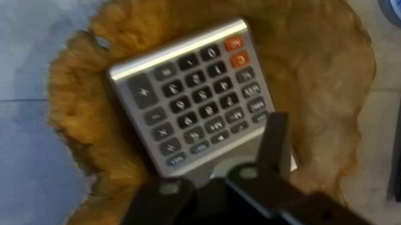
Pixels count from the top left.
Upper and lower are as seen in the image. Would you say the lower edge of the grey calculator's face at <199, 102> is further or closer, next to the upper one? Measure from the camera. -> Further
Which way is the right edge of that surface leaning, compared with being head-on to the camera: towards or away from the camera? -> Away from the camera
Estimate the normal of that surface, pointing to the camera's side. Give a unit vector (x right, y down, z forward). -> x=0.34, y=0.34, z=-0.88
